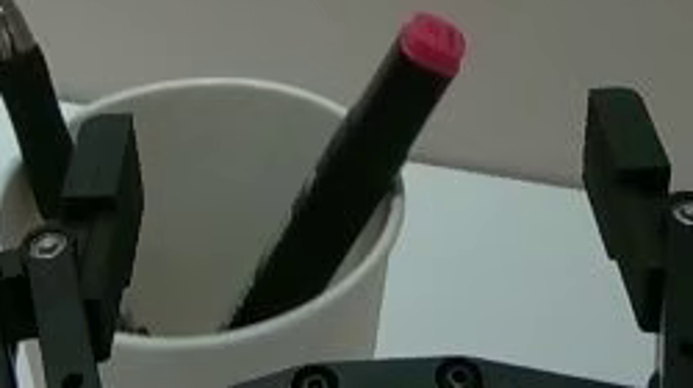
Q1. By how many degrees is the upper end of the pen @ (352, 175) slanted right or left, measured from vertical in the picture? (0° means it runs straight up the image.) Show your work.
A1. Ends: upper (447, 21); lower (250, 342)
Result: Right by 32 degrees.

